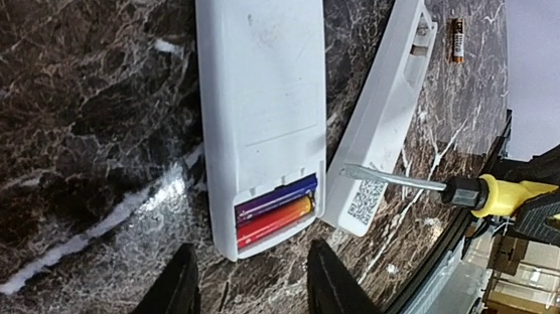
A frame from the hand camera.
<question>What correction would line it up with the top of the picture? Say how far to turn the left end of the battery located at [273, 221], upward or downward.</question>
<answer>turn it up by 26°</answer>
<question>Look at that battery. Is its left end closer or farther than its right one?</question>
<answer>closer</answer>
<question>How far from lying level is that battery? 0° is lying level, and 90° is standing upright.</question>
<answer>1°</answer>
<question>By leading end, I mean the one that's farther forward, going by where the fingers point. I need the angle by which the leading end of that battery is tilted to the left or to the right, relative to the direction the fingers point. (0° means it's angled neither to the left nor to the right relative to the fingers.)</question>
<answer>right by 53°</answer>
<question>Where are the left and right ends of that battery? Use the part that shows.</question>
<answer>[234, 240] and [311, 201]</answer>
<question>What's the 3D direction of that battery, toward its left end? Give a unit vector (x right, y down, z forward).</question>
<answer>(-0.74, 0.28, -0.61)</answer>
